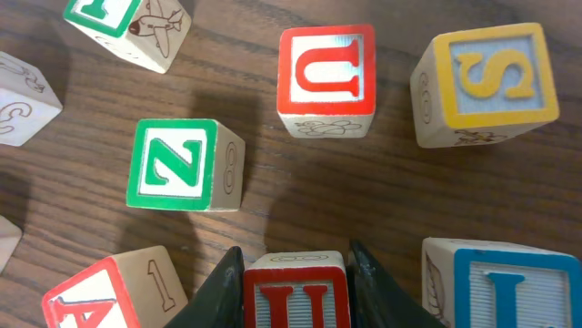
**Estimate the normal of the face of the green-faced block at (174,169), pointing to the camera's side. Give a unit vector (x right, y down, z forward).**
[-0.15, -0.15, -0.98]

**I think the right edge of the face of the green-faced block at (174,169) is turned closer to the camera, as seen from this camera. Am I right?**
yes

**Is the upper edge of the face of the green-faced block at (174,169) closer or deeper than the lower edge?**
deeper

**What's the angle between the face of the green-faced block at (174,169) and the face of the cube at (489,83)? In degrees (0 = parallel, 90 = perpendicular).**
0°

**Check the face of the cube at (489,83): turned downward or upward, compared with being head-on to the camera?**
up

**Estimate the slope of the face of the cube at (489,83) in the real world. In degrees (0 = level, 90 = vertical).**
1°

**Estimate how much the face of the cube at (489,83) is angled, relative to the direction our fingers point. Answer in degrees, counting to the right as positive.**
-10

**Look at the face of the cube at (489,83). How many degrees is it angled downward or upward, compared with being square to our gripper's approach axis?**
up by 33°

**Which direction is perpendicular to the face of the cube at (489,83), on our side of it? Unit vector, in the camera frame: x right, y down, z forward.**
[-0.14, -0.15, -0.98]

